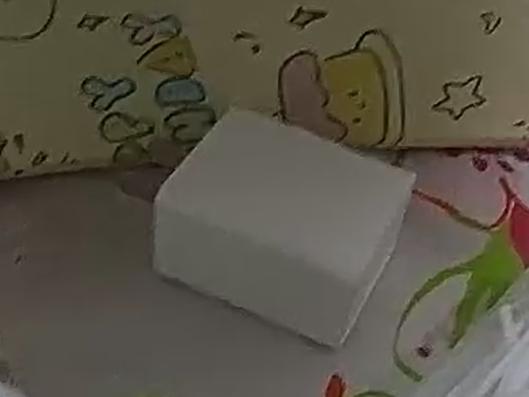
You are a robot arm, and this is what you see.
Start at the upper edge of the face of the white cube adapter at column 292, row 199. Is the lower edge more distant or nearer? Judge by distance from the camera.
Nearer.
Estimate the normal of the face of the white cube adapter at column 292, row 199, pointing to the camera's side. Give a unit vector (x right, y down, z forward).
[0.11, -0.70, -0.71]
